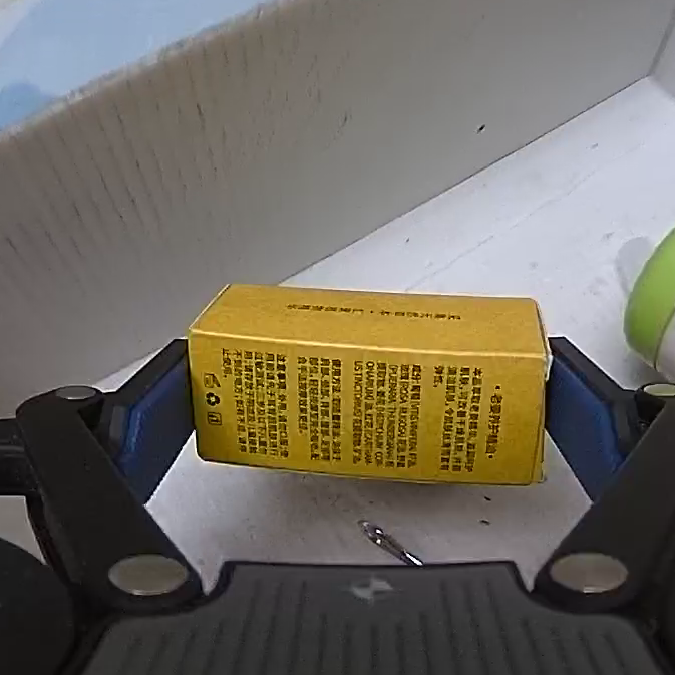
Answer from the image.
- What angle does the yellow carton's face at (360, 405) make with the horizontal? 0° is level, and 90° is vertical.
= 45°.
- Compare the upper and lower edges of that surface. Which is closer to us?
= Upper.
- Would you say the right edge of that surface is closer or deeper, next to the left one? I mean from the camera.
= Closer.
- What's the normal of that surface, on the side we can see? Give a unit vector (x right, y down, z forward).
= (-0.17, 0.38, -0.91)
